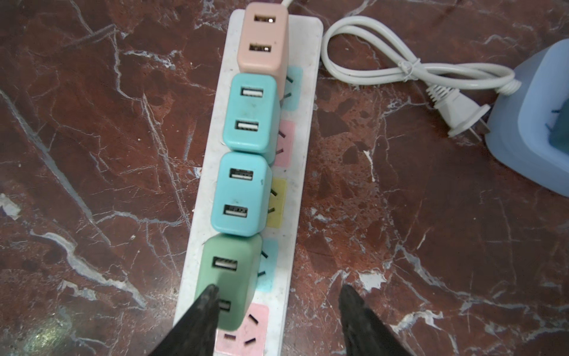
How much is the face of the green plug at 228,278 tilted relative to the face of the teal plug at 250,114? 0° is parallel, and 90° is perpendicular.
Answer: 2°
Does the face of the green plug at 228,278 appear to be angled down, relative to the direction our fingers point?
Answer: no
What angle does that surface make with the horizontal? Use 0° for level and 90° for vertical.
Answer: 1°
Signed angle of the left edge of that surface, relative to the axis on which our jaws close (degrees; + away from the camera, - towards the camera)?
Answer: 2
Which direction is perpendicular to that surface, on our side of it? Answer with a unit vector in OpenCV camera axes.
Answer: (0.02, -0.14, -0.99)
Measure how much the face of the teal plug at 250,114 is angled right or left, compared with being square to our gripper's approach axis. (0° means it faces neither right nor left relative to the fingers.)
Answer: left by 5°
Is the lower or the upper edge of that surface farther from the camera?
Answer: upper
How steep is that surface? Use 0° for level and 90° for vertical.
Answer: 1°
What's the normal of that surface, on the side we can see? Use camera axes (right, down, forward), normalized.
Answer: (-0.02, -0.13, -0.99)
